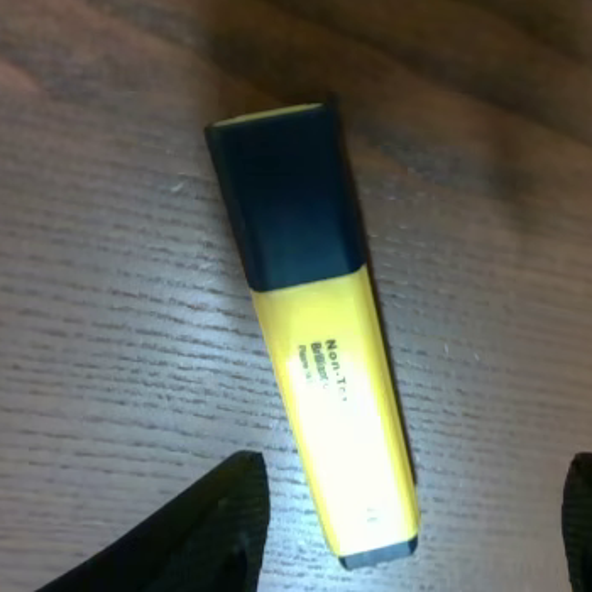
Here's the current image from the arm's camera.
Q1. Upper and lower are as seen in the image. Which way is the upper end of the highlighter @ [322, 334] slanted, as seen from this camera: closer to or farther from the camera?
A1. closer

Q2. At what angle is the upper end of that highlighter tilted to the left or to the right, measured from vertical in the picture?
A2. left by 15°

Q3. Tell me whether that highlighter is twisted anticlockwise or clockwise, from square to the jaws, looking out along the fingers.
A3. anticlockwise

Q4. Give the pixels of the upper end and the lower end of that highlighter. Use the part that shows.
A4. [261, 111] and [386, 563]

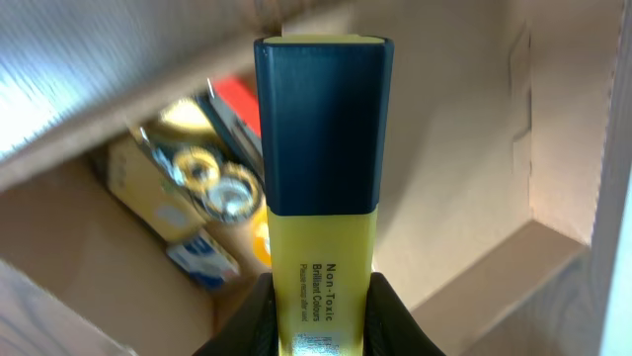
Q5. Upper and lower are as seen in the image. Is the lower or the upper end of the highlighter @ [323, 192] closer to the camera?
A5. upper

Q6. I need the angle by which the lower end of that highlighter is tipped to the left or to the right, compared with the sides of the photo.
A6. left by 2°

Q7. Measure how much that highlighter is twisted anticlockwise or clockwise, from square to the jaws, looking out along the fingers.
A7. clockwise by 1°

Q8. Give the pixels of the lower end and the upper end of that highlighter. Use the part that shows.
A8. [318, 355] and [327, 34]

